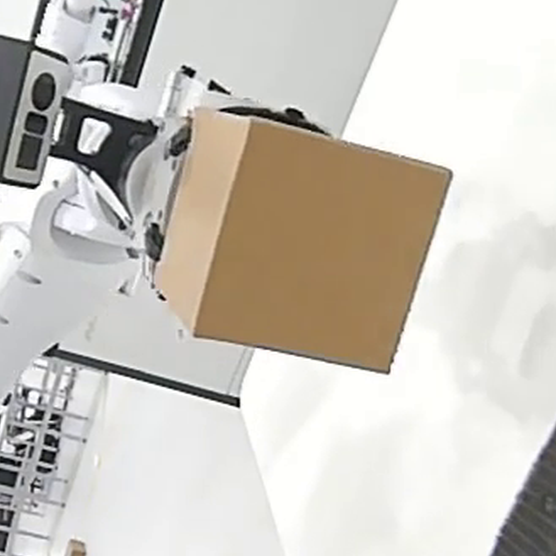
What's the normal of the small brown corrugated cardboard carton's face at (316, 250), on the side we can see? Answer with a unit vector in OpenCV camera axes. (0.29, 0.25, -0.92)
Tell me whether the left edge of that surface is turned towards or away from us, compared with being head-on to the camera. towards us
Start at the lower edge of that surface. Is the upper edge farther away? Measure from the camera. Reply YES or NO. NO
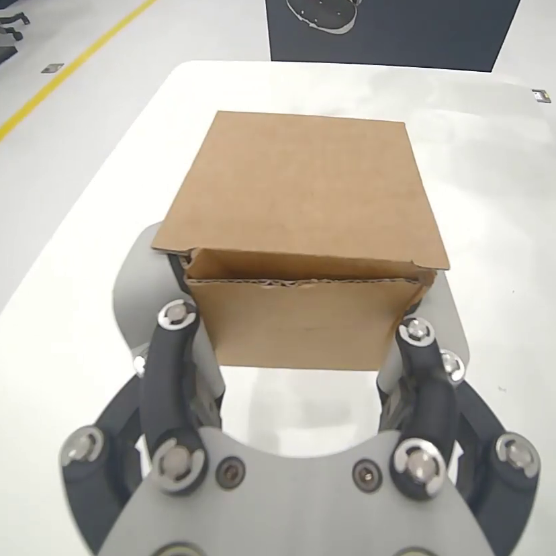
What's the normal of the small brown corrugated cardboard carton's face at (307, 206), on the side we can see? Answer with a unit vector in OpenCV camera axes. (-0.03, -0.56, -0.83)
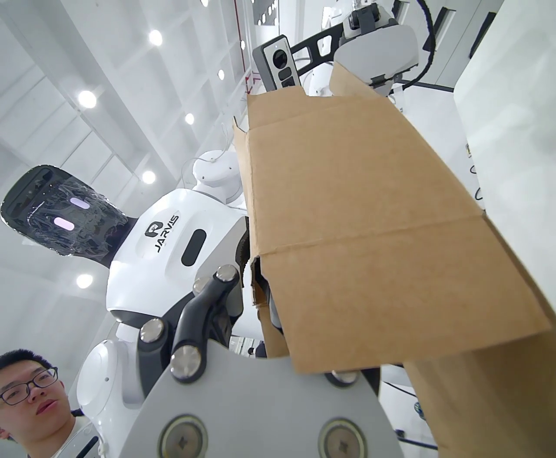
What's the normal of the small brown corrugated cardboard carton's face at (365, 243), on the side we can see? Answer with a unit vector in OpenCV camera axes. (-0.18, -0.45, -0.87)
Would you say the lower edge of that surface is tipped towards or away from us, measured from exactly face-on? towards us
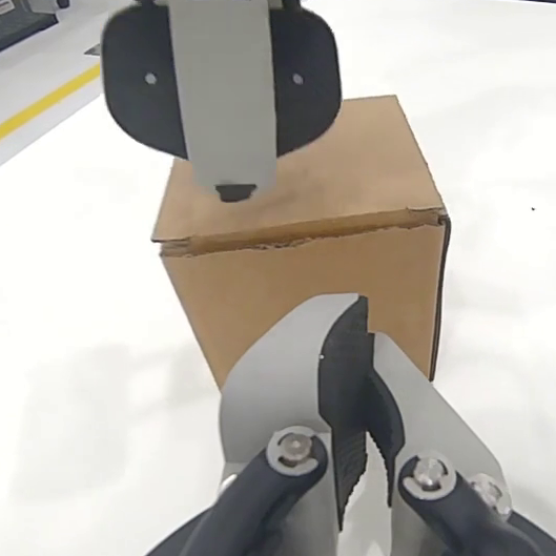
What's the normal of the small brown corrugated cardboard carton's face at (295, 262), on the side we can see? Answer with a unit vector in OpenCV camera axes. (-0.04, 0.53, -0.85)
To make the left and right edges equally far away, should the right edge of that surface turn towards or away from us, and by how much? turn it 1 degree away from us
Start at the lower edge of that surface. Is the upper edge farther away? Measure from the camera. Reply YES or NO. NO
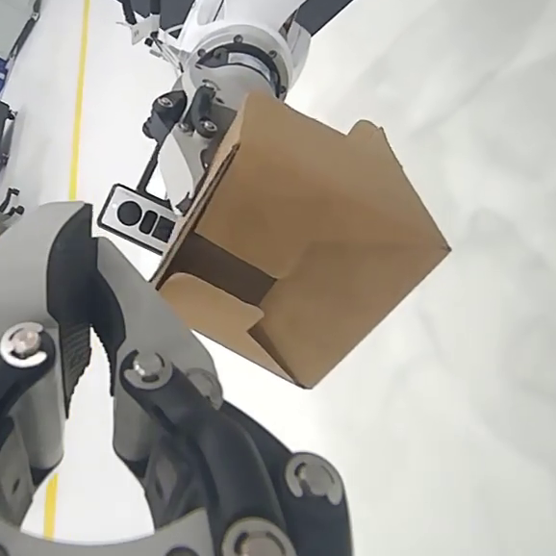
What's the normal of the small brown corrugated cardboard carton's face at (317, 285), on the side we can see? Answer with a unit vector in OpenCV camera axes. (0.09, 0.43, -0.90)
